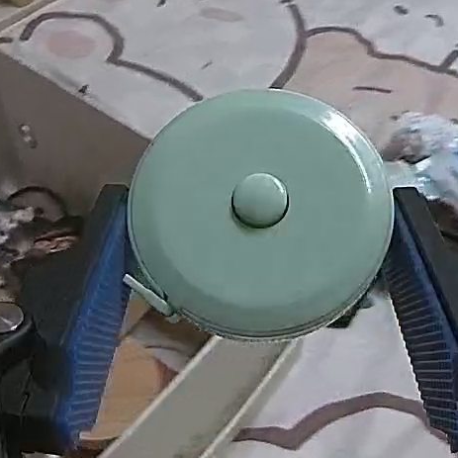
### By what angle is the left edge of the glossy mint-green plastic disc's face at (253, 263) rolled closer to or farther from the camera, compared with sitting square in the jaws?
farther from the camera by 1 degree

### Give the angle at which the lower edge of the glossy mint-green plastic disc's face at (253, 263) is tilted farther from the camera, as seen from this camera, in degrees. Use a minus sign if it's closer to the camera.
-14

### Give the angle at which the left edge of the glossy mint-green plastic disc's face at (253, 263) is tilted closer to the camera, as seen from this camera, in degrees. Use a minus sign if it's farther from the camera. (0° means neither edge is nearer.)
-2

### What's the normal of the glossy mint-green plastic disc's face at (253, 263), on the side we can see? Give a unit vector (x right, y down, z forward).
(-0.06, -0.30, -0.95)

